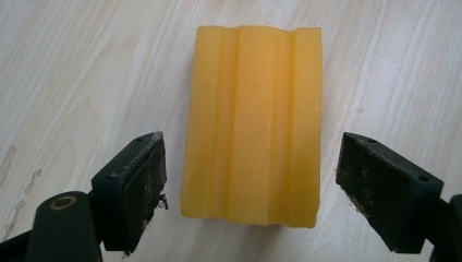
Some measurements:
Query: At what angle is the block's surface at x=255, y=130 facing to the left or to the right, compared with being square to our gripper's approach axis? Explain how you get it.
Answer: Normal (right, down, forward): (-0.10, -0.14, -0.99)
Fingers: (0.00, -0.30, 0.95)
Result: left by 6 degrees
